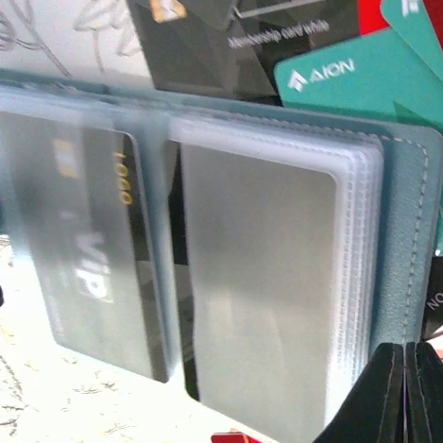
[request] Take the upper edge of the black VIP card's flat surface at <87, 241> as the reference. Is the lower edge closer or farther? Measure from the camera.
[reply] farther
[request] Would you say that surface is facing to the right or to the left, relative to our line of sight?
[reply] to the left
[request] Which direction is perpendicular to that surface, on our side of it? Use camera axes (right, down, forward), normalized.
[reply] (-0.63, 0.30, -0.72)
